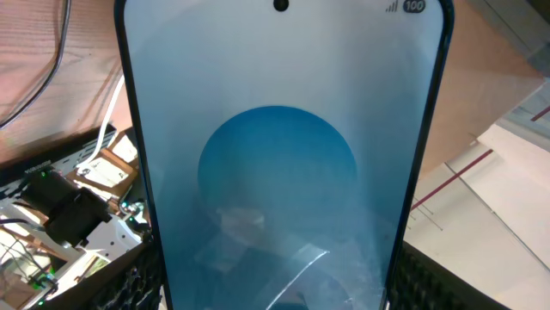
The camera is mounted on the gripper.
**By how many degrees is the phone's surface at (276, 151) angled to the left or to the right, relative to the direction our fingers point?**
to the left by 1°

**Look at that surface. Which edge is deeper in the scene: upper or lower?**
the lower edge

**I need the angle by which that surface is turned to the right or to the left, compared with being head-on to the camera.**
to the left by 1°

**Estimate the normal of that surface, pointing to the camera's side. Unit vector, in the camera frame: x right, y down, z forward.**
x=-0.03, y=0.36, z=-0.93

